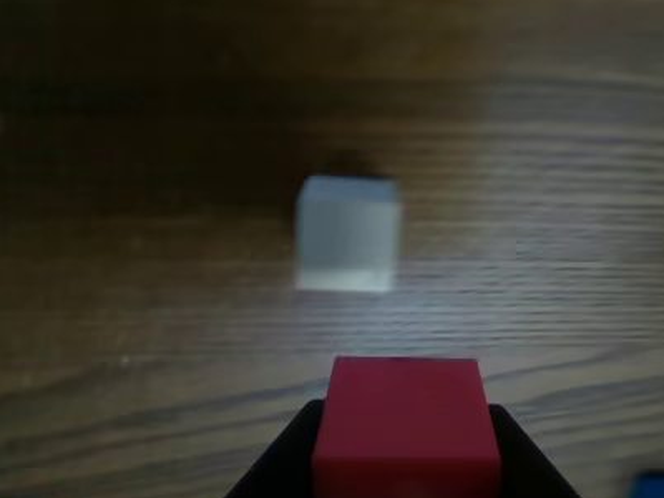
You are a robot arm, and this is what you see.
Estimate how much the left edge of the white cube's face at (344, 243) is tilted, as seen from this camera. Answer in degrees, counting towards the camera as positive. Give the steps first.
Normal (right, down, forward): [0.01, 0.29, -0.96]
Result: 2
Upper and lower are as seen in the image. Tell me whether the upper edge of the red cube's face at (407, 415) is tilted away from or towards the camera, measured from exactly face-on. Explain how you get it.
Normal (right, down, forward): [-0.01, -0.93, -0.37]
Result: Away from the camera.
